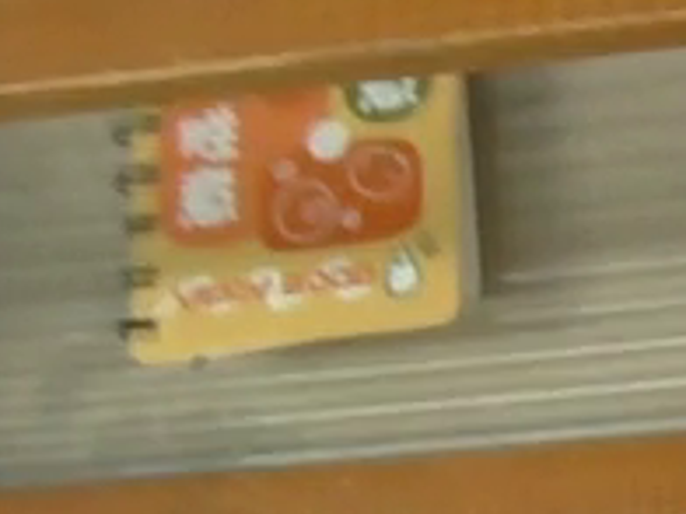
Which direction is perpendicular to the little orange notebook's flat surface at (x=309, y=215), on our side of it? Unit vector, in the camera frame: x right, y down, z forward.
[-0.51, -0.32, -0.80]

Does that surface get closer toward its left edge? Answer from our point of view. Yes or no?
No.

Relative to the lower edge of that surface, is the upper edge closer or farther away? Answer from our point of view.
Farther away.

